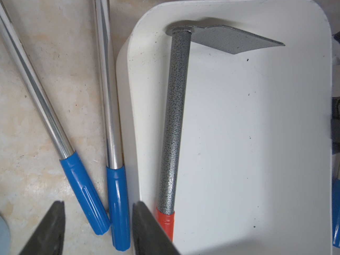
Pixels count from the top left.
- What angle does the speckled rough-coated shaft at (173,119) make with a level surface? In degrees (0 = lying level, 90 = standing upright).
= 4°
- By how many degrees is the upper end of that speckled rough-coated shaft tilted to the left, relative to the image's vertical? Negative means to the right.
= -5
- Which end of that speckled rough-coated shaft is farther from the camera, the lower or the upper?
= lower
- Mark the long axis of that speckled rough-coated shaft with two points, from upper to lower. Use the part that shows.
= (181,28) and (164,214)
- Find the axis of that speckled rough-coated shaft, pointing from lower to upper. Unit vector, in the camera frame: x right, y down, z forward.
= x=0.11, y=-0.97, z=-0.20
